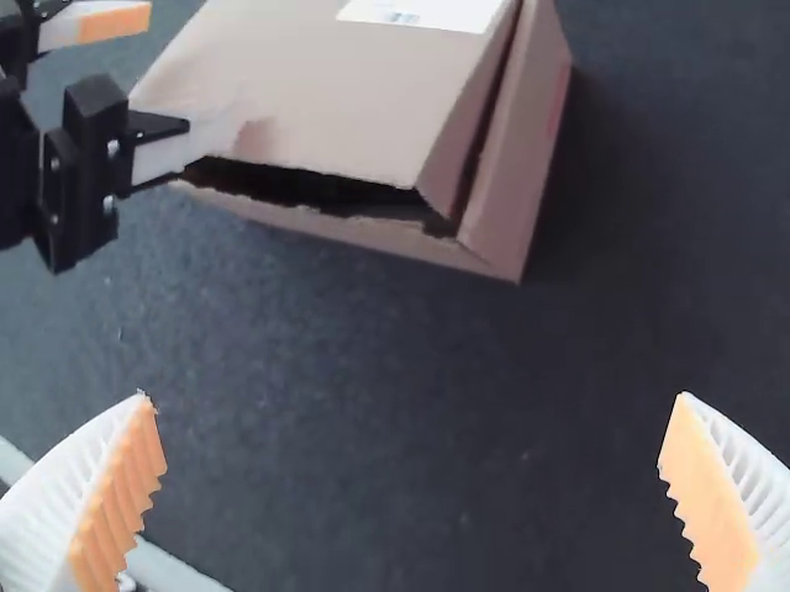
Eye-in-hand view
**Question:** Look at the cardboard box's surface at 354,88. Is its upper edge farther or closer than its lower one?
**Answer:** Farther.

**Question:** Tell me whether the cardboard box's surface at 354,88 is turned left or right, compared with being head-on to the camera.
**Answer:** Left.

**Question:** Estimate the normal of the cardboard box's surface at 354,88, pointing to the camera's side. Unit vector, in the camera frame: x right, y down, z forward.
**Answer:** x=-0.33, y=-0.37, z=-0.87

